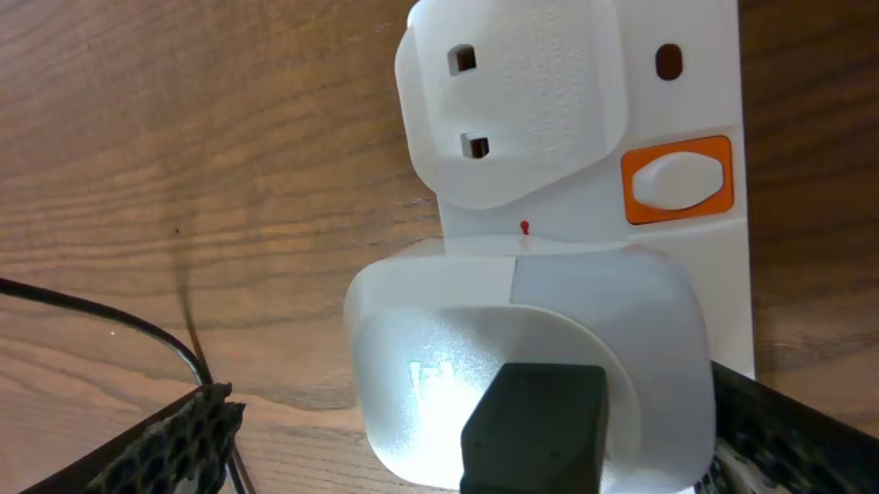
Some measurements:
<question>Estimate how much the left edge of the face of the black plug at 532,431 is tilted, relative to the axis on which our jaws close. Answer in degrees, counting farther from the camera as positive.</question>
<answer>6</answer>
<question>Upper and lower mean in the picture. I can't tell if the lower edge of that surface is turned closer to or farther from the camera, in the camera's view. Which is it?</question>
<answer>Closer.</answer>
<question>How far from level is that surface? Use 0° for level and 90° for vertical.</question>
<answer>87 degrees.</answer>
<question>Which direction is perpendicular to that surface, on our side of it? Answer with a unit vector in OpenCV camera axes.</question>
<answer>(-0.10, -0.98, -0.15)</answer>
